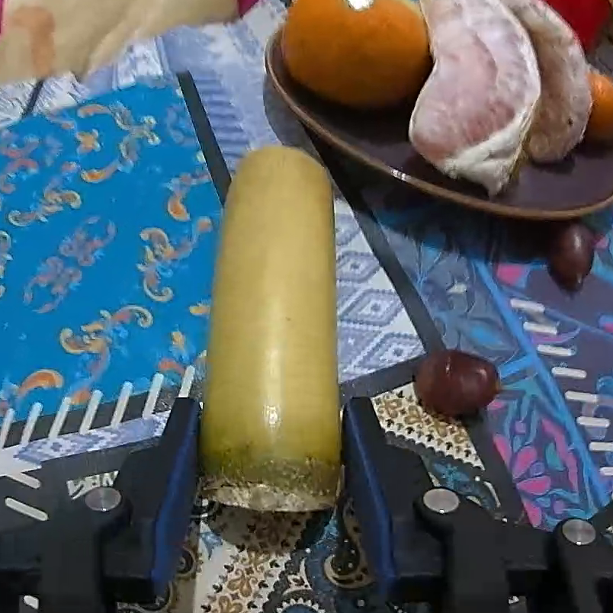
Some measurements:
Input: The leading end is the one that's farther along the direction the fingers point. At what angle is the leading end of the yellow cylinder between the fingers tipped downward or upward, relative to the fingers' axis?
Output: up by 42 degrees
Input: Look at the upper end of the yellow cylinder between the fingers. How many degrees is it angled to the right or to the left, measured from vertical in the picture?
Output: right by 3 degrees
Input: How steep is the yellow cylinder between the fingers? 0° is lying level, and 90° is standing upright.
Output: 0 degrees
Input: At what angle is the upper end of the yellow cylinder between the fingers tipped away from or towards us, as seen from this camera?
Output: away by 33 degrees
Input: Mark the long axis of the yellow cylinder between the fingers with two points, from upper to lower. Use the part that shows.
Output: (283, 146) and (262, 511)
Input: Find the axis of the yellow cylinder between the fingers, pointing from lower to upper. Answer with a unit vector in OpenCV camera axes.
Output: x=0.02, y=-0.86, z=0.51
